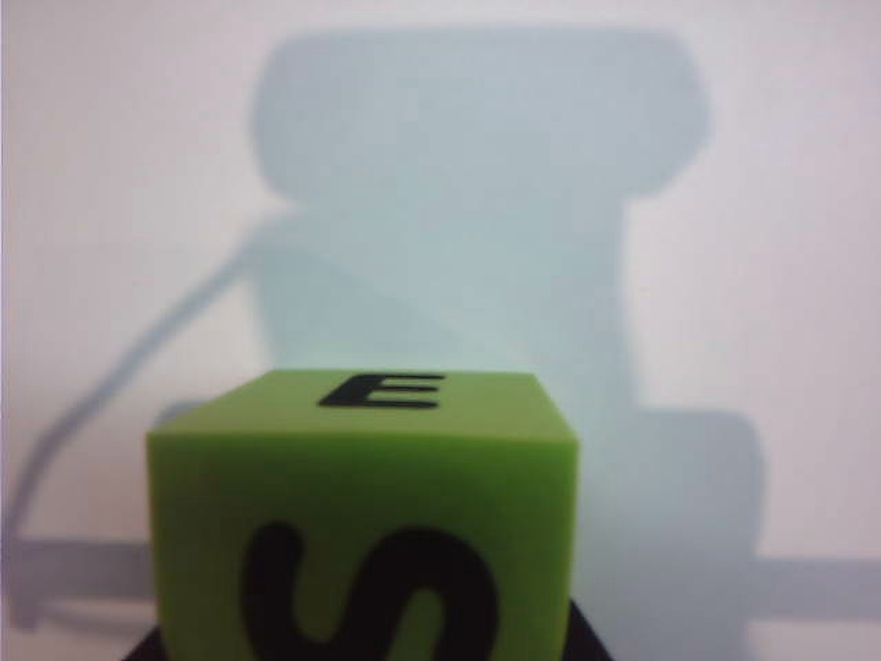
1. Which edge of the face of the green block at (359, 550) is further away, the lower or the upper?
lower
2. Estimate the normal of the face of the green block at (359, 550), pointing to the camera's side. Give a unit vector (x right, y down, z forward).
(-0.04, 0.11, -0.99)
